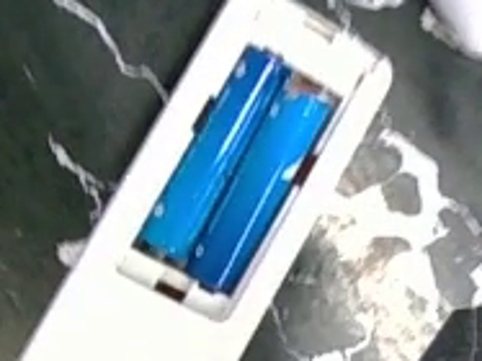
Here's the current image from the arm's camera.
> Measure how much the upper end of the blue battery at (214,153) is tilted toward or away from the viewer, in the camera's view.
toward the viewer by 2°
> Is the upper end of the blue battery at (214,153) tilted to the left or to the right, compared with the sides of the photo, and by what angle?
to the right by 29°
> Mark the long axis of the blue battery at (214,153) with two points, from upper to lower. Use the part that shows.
(269,53) and (158,255)
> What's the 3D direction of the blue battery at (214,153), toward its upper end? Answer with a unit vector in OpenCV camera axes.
(0.47, -0.88, -0.05)
